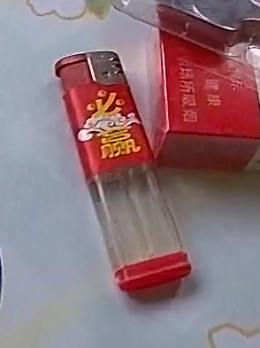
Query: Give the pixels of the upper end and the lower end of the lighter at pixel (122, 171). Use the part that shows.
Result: (87, 50) and (157, 292)
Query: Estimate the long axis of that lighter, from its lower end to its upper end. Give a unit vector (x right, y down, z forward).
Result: [-0.26, -0.89, 0.38]
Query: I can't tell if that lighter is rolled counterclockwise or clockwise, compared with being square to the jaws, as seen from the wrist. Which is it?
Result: Counterclockwise
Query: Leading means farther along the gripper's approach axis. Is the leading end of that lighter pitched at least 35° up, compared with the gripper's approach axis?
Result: Yep
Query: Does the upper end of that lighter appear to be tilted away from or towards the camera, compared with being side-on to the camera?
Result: Away from the camera
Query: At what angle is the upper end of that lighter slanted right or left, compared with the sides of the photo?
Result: 16° left
